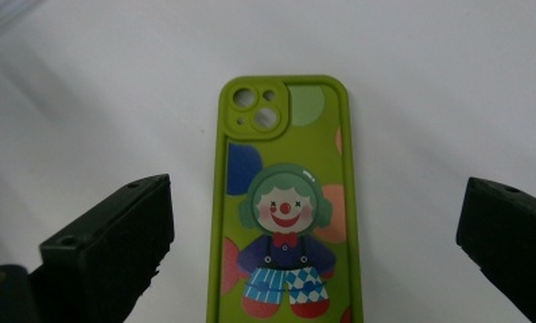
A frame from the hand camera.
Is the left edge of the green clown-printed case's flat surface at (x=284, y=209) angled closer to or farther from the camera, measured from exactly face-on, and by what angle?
farther from the camera by 2°
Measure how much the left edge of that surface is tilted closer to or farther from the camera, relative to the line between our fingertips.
farther from the camera by 2°
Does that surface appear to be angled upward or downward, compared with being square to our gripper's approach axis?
upward
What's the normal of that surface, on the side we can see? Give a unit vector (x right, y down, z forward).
x=-0.09, y=-0.27, z=-0.96
